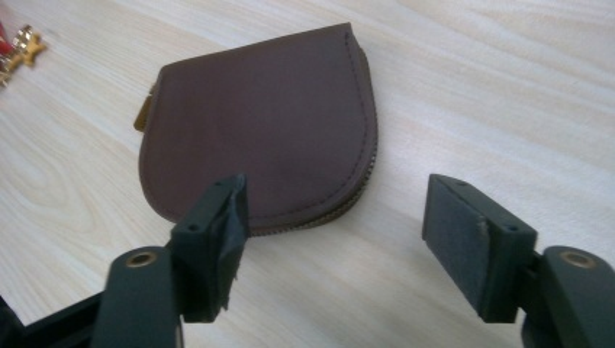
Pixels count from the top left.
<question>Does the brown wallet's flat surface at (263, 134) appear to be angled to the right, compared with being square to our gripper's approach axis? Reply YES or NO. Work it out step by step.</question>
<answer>Normal (right, down, forward): x=-0.26, y=-0.26, z=-0.93
Fingers: x=-0.01, y=-0.31, z=0.95
Result: NO</answer>
